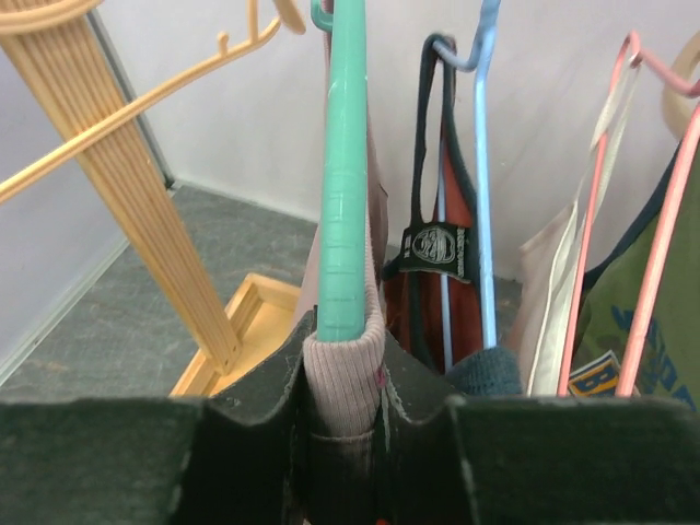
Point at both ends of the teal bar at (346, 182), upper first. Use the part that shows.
(351, 0) and (341, 342)
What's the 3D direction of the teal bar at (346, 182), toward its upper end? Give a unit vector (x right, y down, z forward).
x=0.02, y=-0.94, z=0.33
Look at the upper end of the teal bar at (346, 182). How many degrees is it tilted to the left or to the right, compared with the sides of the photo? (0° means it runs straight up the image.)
Right by 2°
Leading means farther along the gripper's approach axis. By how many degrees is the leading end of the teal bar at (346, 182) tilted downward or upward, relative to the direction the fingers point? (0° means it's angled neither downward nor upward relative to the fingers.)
Up by 21°
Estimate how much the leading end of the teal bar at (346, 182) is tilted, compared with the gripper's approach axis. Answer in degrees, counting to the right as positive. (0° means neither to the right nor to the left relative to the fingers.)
2
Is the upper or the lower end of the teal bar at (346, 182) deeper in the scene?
Upper
